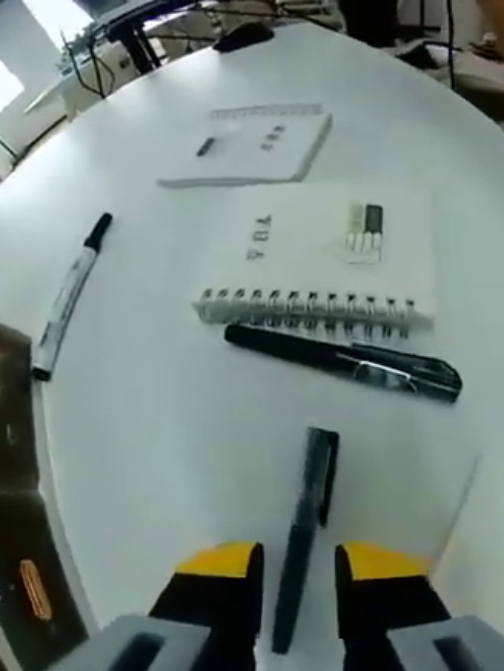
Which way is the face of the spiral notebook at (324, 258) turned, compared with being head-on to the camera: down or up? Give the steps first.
Normal (right, down, forward): [-0.30, -0.37, -0.88]
Result: up
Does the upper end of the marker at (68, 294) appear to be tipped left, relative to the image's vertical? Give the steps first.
Ends: upper (110, 214); lower (38, 379)
Result: no
